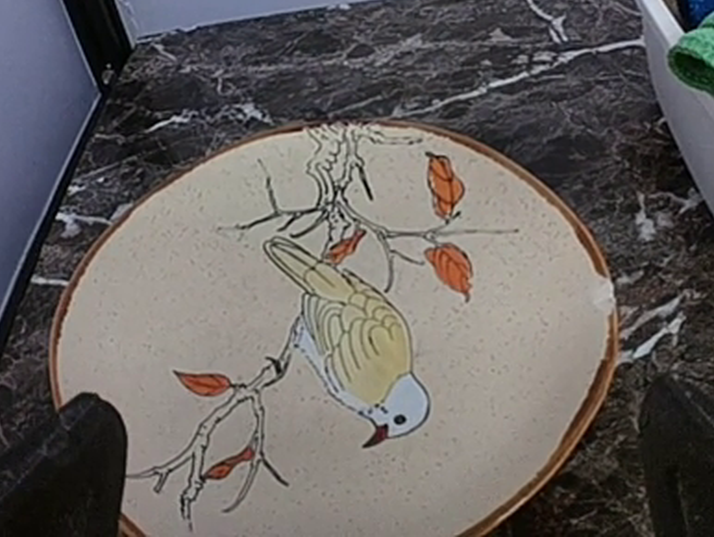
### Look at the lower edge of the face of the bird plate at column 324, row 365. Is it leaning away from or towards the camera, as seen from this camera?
towards

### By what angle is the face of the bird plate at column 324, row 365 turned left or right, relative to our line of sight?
13° left

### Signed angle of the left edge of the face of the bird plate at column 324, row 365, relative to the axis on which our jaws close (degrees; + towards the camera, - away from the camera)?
-7

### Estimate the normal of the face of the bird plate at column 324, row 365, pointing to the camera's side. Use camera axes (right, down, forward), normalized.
[-0.15, -0.63, -0.76]

